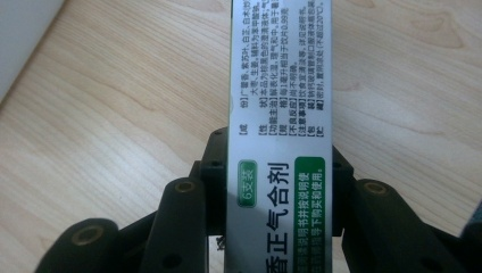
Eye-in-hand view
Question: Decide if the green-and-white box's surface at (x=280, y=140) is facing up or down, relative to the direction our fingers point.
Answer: Up

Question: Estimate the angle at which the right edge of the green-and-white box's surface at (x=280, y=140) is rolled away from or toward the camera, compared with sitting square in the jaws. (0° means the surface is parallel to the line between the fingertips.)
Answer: 3° toward the camera

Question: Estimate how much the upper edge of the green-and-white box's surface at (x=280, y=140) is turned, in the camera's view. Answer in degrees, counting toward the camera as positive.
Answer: -3

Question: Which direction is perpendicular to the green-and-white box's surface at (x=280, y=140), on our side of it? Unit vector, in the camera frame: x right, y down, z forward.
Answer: (-0.04, -0.08, -1.00)

